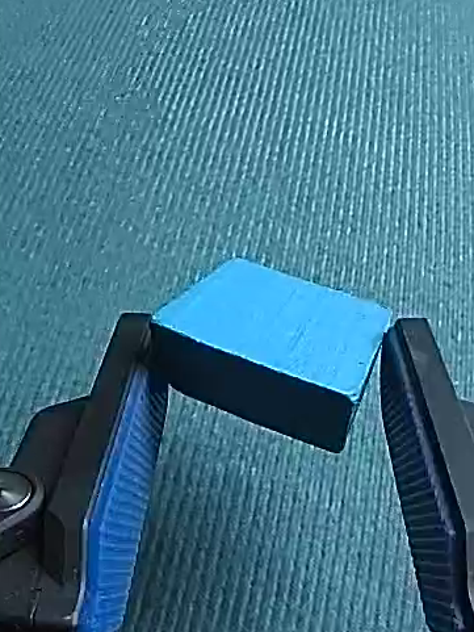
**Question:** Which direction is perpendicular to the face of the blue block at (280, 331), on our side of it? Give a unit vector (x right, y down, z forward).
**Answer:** (0.14, -0.82, -0.55)

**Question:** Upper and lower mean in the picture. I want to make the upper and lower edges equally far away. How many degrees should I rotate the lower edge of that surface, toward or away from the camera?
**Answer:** turn it 55 degrees away from the camera

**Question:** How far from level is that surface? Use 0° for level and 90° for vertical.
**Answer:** 24 degrees

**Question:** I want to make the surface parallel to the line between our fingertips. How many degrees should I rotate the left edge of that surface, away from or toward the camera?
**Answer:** turn it 8 degrees away from the camera

